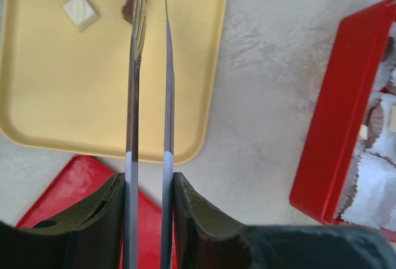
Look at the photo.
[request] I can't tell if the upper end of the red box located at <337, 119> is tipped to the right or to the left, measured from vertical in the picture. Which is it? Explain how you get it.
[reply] Ends: upper <371, 1>; lower <310, 218>
Result: Right.
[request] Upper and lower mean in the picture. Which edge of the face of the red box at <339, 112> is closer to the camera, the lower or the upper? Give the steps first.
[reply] Normal (right, down, forward): [-0.93, -0.23, -0.30]
Result: Lower.
